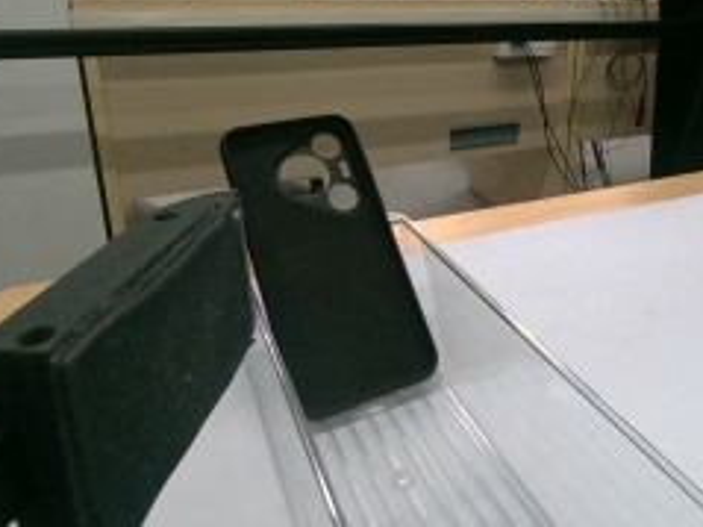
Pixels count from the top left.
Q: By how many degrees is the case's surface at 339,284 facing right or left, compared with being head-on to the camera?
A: 8 deg right
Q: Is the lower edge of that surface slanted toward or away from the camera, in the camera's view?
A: toward the camera
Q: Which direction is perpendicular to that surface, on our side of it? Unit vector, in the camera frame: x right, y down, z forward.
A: x=0.14, y=-0.33, z=-0.93
